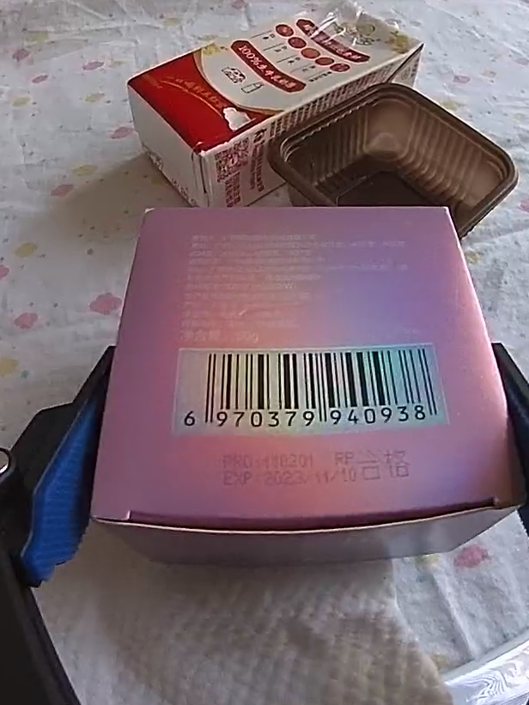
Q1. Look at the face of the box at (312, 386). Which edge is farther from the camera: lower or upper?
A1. upper

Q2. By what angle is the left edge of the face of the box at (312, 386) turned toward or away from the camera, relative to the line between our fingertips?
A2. 0°

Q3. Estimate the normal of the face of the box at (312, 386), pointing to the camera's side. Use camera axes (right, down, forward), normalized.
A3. x=-0.04, y=-0.47, z=-0.88

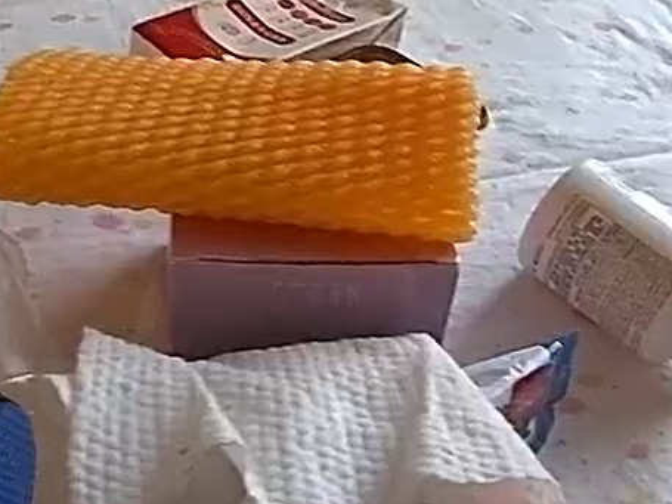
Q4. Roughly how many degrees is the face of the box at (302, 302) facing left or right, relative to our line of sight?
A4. 6° right

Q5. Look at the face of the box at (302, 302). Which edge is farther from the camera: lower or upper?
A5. lower

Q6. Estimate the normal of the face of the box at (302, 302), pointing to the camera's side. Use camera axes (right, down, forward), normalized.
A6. x=0.11, y=0.60, z=-0.79

